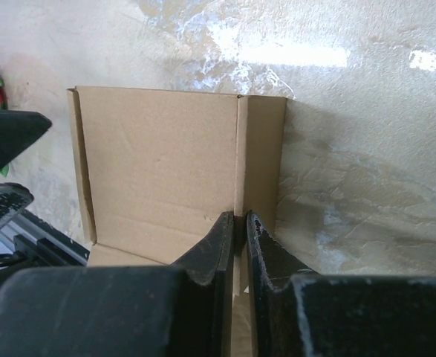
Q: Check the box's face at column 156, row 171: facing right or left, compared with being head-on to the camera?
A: Left.
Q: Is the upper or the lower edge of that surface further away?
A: The lower edge.
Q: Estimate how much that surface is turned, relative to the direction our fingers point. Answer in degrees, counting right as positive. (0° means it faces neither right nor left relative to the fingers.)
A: -26
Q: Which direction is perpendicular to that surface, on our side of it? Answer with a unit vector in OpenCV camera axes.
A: x=-0.46, y=0.26, z=-0.85
